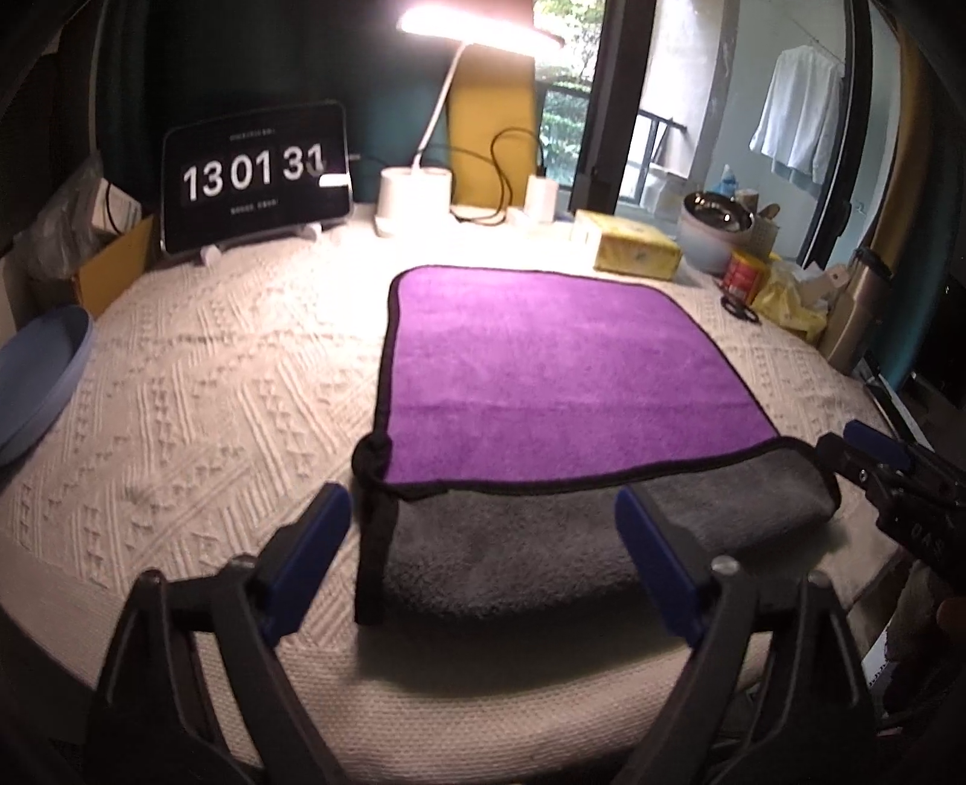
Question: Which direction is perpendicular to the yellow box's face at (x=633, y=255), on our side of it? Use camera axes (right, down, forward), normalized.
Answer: [0.10, 0.65, -0.75]

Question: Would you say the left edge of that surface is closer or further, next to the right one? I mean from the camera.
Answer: closer

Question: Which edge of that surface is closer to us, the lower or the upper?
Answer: the upper edge

